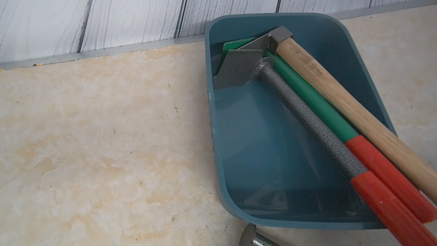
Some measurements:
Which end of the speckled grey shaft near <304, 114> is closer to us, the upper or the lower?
The lower end
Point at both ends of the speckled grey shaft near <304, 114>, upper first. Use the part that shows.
<258, 63> and <358, 175>
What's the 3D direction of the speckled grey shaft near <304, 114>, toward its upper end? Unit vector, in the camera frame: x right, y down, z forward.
(-0.47, -0.74, 0.49)
